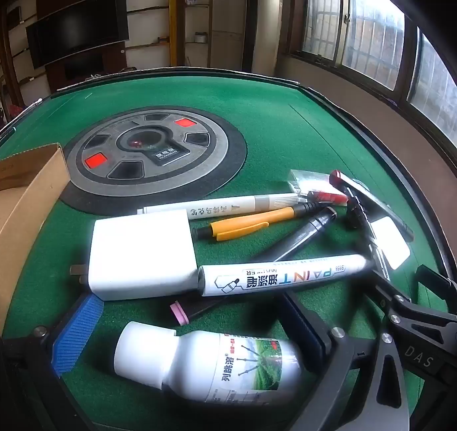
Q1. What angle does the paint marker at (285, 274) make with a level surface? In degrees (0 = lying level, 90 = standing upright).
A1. 8 deg.

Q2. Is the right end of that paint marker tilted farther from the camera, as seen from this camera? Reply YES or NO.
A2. YES

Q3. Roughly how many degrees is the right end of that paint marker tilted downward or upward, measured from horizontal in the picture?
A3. Upward by 7 deg.

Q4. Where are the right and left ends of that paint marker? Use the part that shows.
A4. (370, 260) and (197, 281)

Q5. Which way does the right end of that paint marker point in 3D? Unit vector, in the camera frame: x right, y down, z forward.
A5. x=0.94, y=0.03, z=0.34

